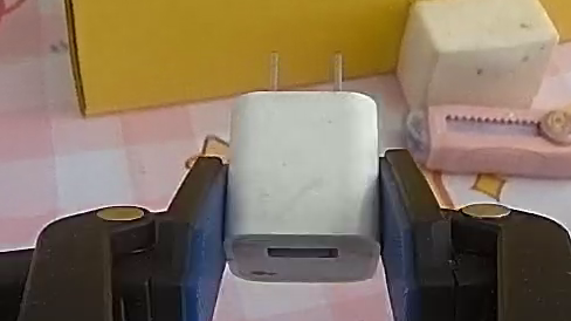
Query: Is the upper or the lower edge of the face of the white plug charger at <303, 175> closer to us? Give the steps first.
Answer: Normal (right, down, forward): x=-0.05, y=-0.48, z=-0.88
Result: Lower
